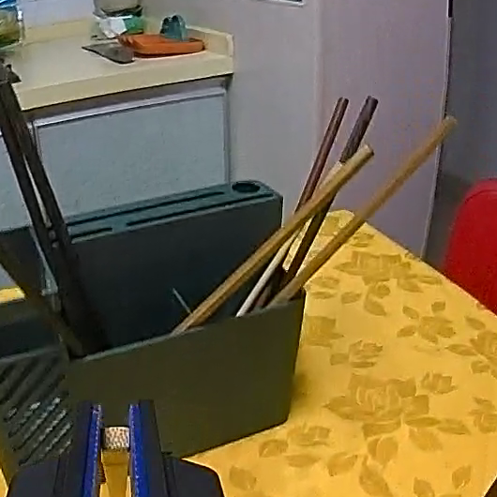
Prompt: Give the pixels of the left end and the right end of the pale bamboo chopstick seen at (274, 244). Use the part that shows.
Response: (175, 338) and (369, 147)

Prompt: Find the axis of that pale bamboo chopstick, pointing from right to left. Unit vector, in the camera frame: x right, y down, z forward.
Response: [-0.67, 0.66, 0.35]

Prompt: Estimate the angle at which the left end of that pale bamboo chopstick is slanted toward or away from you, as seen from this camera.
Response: Away by 19°.

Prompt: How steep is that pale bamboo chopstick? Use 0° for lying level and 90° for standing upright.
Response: 50°.

